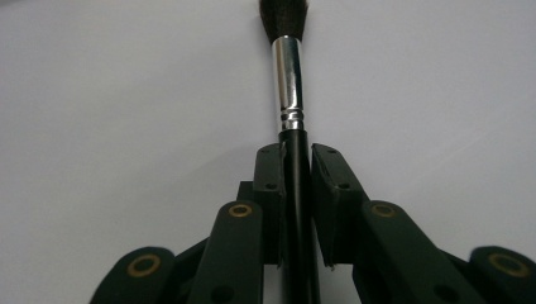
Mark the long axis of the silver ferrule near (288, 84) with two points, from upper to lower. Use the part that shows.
(285, 36) and (292, 130)
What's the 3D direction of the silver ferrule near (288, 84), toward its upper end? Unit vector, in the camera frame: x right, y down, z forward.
(-0.05, -0.96, 0.27)
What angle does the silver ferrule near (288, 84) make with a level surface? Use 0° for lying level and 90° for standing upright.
5°.
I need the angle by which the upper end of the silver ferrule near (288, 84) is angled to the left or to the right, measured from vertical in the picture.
4° left.
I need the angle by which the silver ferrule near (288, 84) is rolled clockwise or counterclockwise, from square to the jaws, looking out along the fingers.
3° CCW.
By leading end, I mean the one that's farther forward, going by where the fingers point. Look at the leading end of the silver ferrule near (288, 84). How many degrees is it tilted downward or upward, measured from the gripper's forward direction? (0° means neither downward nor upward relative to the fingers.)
57° up.
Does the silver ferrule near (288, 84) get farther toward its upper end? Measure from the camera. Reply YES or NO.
YES
